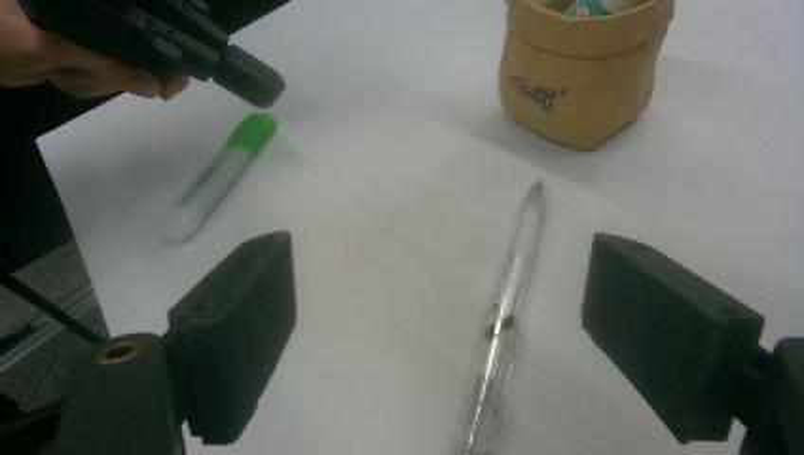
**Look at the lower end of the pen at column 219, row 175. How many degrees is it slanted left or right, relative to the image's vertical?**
37° left

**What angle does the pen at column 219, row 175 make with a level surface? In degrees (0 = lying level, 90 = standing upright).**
0°

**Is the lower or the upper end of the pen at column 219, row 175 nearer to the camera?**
the lower end

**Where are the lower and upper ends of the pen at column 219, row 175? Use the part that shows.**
column 169, row 241 and column 267, row 113

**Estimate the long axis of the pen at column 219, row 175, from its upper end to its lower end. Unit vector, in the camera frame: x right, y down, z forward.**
(-0.30, 0.78, -0.56)

